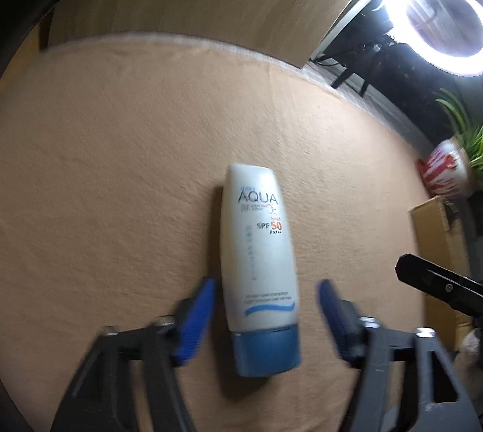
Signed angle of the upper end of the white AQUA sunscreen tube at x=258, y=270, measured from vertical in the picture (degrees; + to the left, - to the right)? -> 6
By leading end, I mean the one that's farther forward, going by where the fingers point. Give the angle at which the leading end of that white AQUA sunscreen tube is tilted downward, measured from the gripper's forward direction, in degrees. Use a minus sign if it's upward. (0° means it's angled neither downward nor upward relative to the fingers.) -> -57
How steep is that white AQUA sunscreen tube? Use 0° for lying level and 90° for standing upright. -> 0 degrees
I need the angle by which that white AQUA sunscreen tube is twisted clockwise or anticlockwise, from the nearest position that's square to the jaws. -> 8 degrees anticlockwise
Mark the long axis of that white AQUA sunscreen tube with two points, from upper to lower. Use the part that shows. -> x=248, y=163 and x=271, y=375
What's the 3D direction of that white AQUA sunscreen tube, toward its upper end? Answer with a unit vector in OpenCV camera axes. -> [-0.07, -0.93, 0.36]
